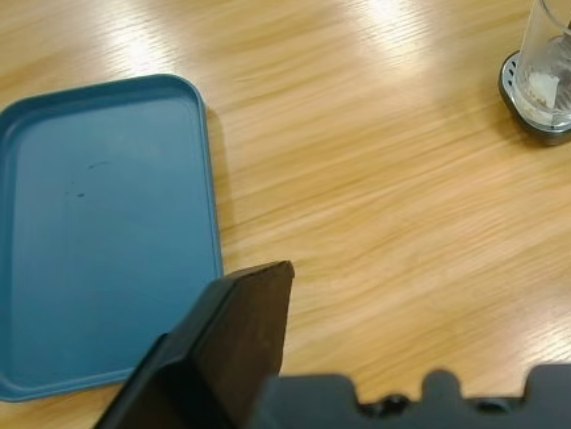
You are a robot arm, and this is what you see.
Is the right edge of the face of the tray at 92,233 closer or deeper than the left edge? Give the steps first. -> Normal (right, down, forward): [-0.26, -0.41, -0.87]
Result: Closer
